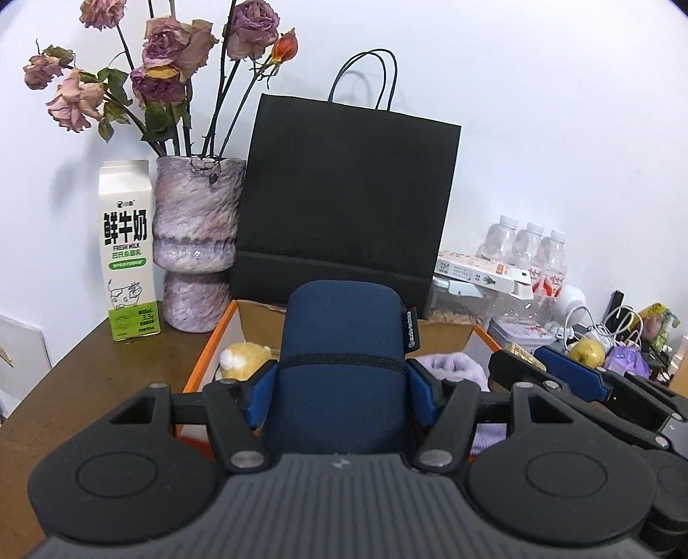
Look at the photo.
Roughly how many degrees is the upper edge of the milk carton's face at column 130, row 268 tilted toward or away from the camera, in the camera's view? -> toward by 17 degrees
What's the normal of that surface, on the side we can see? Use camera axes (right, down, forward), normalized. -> [0.66, 0.32, -0.68]
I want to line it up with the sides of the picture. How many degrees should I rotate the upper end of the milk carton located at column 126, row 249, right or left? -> turn it right by 4 degrees
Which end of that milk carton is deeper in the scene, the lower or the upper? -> lower
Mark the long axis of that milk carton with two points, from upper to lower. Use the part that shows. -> column 125, row 160 and column 137, row 337
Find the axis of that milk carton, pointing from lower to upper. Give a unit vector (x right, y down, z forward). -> [0.10, -0.94, -0.31]
